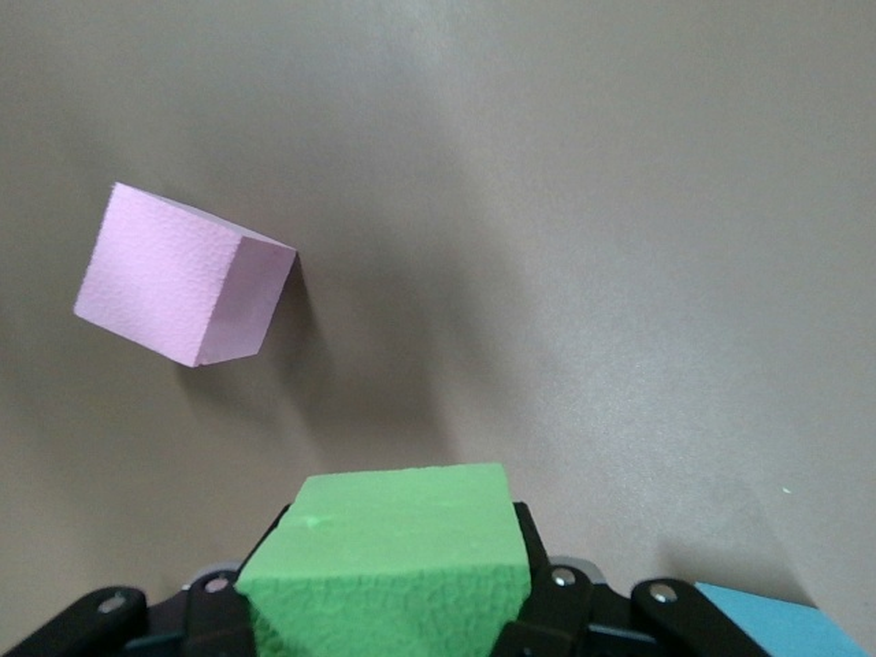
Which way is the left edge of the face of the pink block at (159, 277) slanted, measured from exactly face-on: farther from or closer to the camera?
farther from the camera

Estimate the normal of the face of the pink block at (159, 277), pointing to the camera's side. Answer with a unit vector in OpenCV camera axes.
x=-0.14, y=0.04, z=-0.99

